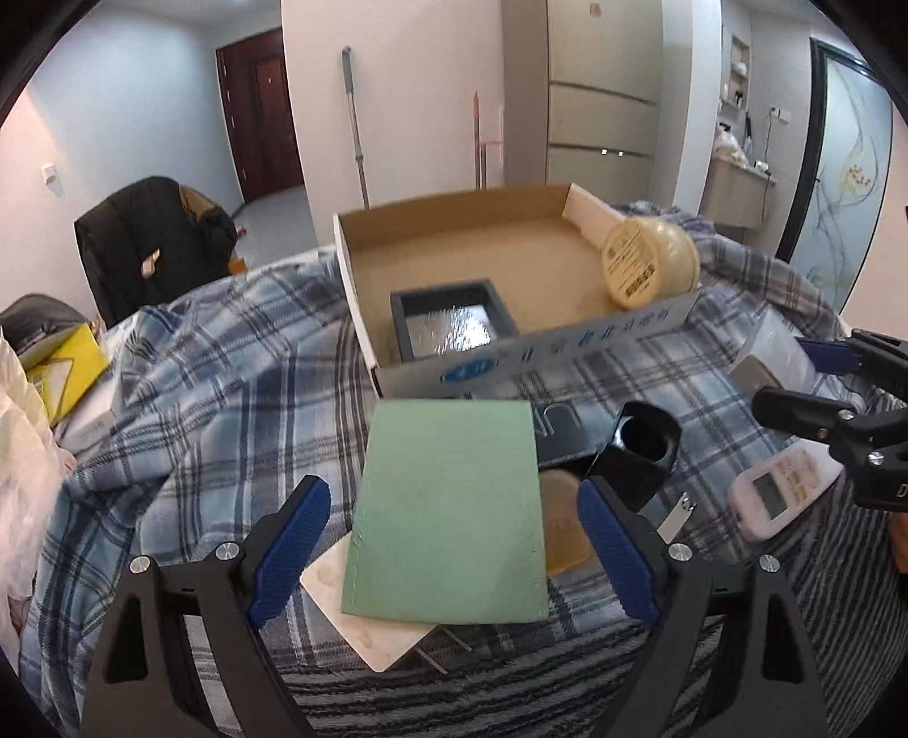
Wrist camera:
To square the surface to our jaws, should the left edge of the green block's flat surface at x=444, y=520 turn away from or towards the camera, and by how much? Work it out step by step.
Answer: Normal (right, down, forward): x=-0.02, y=-0.68, z=-0.73
Line between the fingertips: x=1.00, y=0.01, z=0.01
Result: Turn it 2° towards the camera
